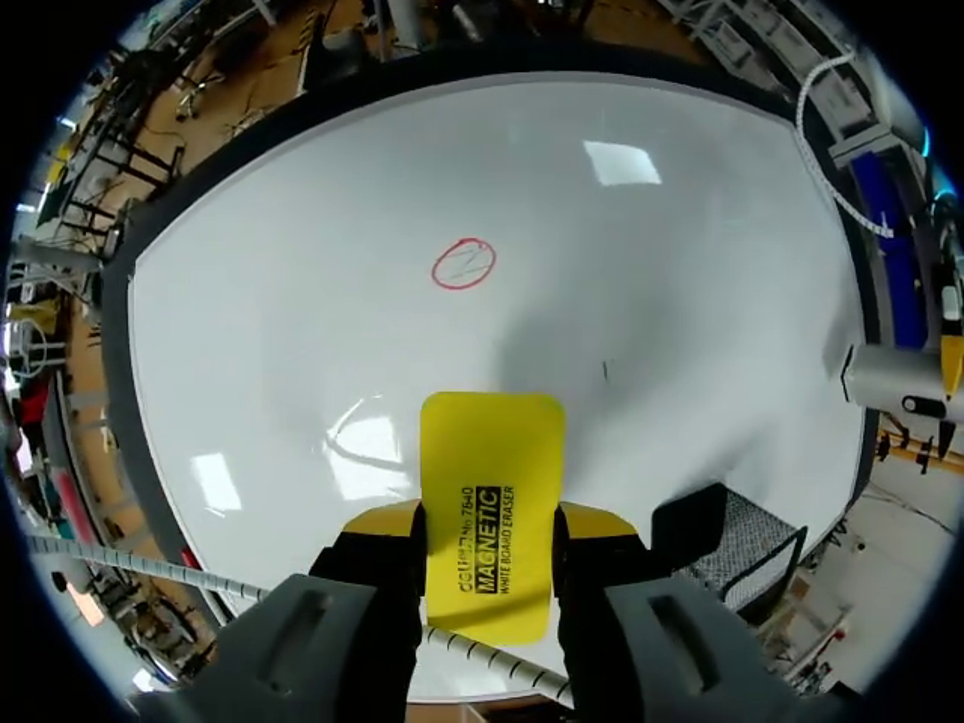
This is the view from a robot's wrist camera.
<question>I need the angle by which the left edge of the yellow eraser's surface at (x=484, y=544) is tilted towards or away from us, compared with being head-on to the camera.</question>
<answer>Towards by 2°.</answer>
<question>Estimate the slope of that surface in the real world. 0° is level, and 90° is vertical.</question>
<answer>11°.</answer>
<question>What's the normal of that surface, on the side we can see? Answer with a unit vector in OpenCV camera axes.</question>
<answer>x=0.03, y=-0.14, z=-0.99</answer>
